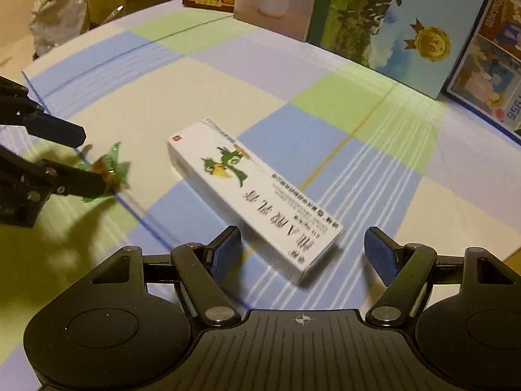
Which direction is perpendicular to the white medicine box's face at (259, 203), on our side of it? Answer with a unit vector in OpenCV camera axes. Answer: (0.07, -0.58, -0.81)
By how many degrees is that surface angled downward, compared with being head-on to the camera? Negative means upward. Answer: -34
